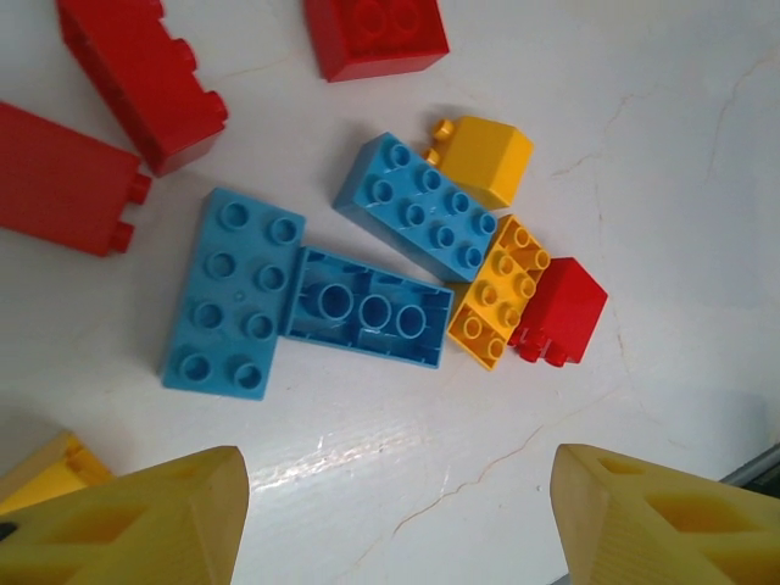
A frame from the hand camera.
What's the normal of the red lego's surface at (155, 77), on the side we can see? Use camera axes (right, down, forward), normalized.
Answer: x=0.50, y=0.01, z=-0.87
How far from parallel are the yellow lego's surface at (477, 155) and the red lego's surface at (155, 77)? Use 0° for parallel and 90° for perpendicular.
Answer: 46 degrees
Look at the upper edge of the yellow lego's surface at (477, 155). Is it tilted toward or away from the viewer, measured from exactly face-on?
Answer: Away
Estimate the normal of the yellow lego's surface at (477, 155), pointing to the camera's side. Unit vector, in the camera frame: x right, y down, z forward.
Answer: x=-0.22, y=-0.31, z=-0.92
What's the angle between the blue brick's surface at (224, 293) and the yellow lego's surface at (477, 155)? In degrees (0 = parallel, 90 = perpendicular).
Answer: 45 degrees
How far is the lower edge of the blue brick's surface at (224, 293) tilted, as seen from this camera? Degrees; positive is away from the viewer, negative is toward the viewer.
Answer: -1
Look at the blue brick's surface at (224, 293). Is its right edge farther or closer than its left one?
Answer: Farther
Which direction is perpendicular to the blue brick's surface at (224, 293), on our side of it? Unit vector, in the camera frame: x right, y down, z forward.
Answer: x=0.48, y=-0.02, z=-0.88
